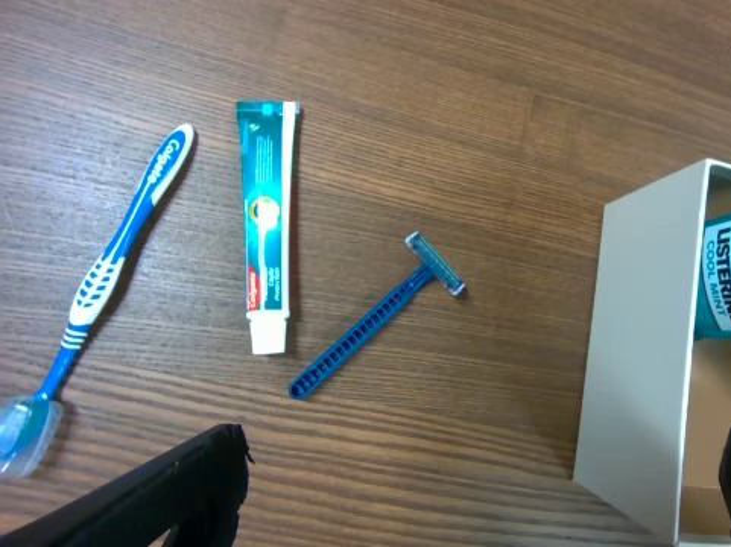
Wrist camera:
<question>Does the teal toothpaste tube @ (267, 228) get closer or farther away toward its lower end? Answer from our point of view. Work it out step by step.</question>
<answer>Ends: lower (269, 353); upper (265, 98)
Axis, upper to lower (right, down, forward): x=0.05, y=0.98, z=-0.21
Result: Closer.</answer>
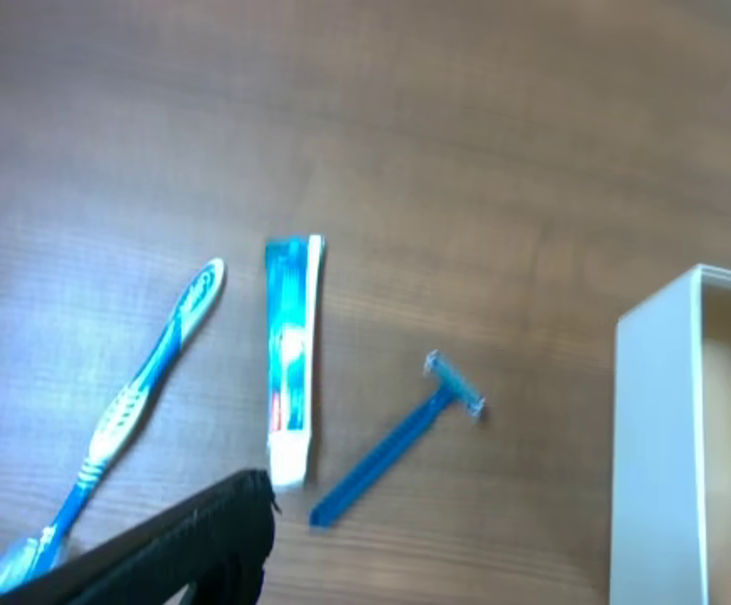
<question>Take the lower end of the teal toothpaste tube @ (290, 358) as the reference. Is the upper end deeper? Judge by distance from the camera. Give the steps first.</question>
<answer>Ends: upper (297, 233); lower (284, 487)
Axis, lower to upper (right, down, forward): x=0.00, y=-0.91, z=0.42
Result: Yes.</answer>
